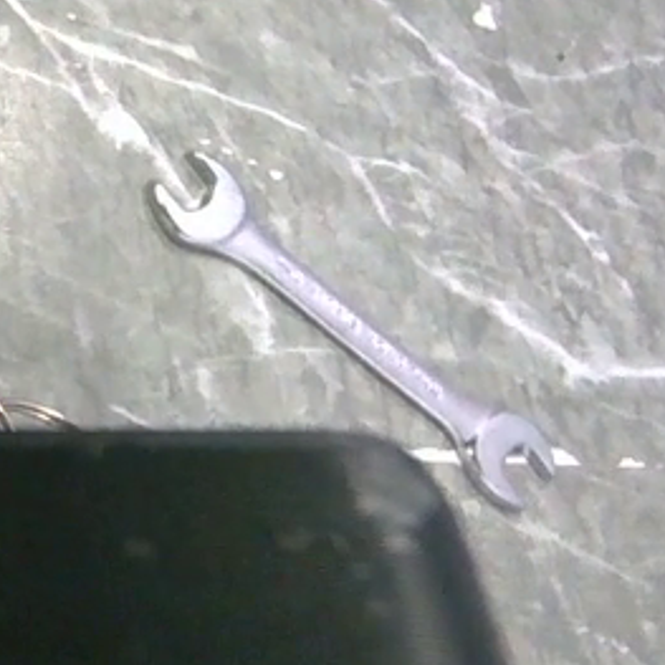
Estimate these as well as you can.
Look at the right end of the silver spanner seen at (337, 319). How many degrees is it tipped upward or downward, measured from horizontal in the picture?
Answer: 40° downward
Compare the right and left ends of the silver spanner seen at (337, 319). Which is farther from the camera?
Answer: The right end
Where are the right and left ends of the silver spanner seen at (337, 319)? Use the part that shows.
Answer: (541, 487) and (162, 174)
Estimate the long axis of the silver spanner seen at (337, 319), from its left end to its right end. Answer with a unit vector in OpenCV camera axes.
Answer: (0.70, 0.61, 0.38)
